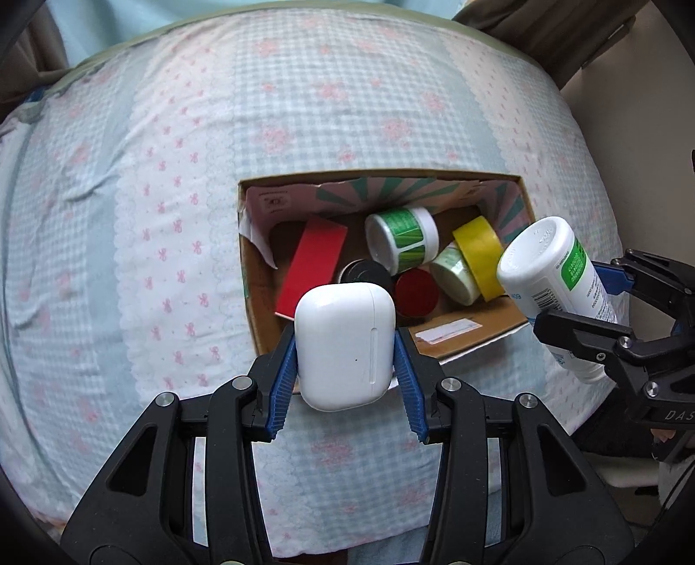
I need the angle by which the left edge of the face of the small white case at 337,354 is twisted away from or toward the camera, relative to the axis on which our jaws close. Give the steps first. Normal (right, down, forward): x=0.10, y=-0.02, z=-0.99
Line between the fingertips: x=1.00, y=0.01, z=0.01
Result: toward the camera by 5 degrees
